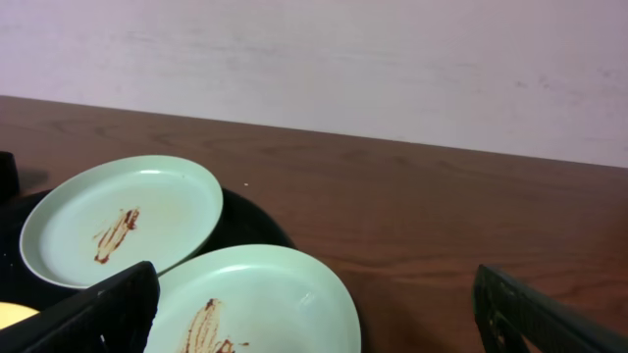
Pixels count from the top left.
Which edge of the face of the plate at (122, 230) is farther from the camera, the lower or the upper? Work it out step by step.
Normal (right, down, forward): [0.09, -0.78, -0.62]
Result: The upper edge.
